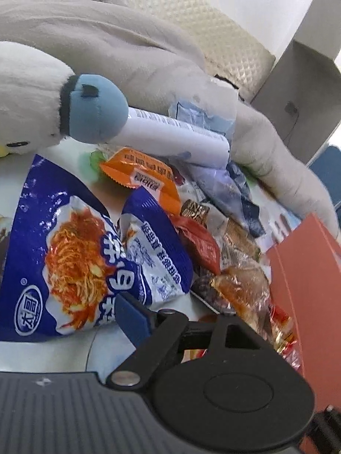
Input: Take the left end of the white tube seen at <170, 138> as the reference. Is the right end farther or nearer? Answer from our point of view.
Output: Farther.
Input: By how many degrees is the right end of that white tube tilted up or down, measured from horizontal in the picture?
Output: 15° down.
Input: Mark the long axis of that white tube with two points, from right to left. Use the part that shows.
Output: <229, 156> and <110, 124>
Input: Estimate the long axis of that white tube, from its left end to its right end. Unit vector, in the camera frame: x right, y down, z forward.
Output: [0.80, 0.07, 0.60]
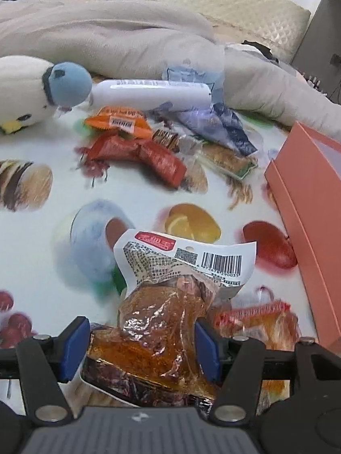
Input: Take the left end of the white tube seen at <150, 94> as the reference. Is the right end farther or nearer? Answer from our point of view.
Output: Farther.
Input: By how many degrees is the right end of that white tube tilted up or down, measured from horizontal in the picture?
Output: 3° down.
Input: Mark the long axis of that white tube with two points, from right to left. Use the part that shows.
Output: <211, 99> and <89, 93>
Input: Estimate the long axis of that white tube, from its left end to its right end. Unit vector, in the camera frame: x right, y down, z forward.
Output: [0.93, -0.09, 0.37]
